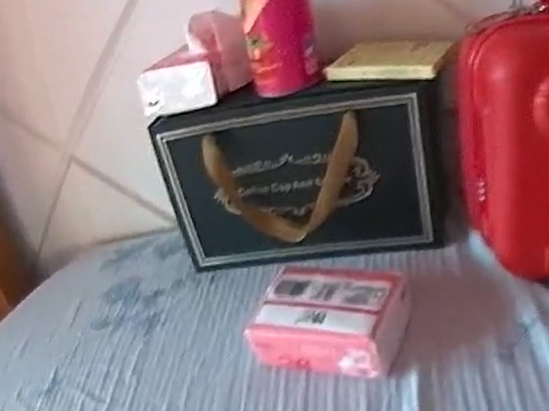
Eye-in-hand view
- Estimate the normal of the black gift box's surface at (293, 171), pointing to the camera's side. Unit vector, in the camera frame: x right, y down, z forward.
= (-0.24, 0.50, -0.83)
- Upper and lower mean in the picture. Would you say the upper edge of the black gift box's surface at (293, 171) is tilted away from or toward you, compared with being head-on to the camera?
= toward
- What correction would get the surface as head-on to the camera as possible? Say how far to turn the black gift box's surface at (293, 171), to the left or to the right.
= turn it 14° right
